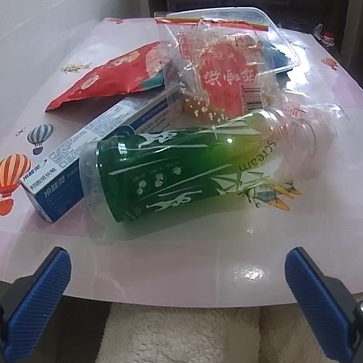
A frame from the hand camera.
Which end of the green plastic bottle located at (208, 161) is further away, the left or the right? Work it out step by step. Ends: right (332, 134); left (83, 190)
Axis, left to right (right, down, forward): x=0.96, y=-0.23, z=0.15
Result: right
